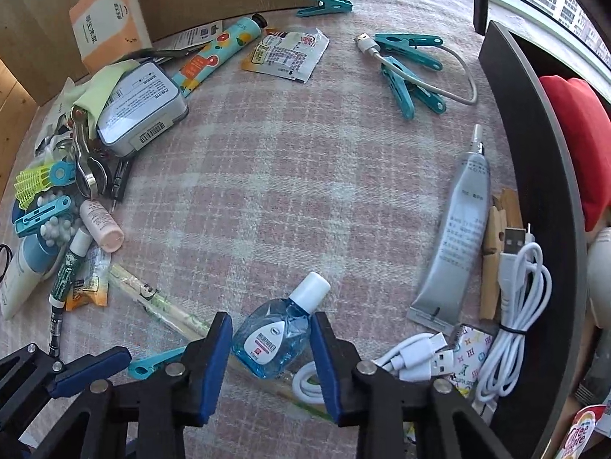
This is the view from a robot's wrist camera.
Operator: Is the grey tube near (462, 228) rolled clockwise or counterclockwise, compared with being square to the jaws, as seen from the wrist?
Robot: clockwise
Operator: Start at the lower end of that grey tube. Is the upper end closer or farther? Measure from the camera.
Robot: farther
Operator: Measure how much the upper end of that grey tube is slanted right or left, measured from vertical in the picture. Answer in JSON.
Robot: {"direction": "right", "degrees": 14}
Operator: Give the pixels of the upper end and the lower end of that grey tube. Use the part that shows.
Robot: (478, 124) and (427, 327)
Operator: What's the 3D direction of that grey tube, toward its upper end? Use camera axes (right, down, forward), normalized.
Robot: [0.38, -0.92, 0.10]
